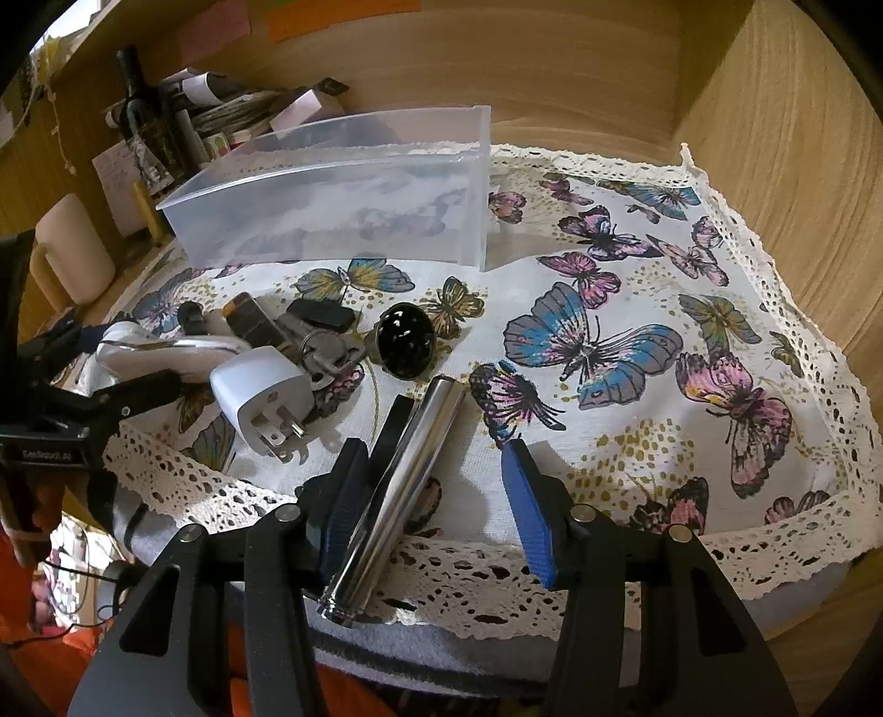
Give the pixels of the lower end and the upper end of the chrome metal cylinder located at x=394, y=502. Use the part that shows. x=337, y=623 and x=450, y=377
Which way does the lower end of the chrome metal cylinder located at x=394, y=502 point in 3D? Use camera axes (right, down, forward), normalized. [-0.35, 0.73, -0.59]
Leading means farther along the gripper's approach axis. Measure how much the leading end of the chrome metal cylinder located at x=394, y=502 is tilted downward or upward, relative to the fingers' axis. Up by 38°
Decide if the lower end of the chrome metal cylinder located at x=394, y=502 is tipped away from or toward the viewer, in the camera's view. Toward
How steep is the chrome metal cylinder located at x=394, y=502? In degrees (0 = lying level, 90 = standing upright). 1°
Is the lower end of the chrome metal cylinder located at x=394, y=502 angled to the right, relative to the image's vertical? No
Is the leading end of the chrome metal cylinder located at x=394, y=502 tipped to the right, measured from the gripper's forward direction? Yes
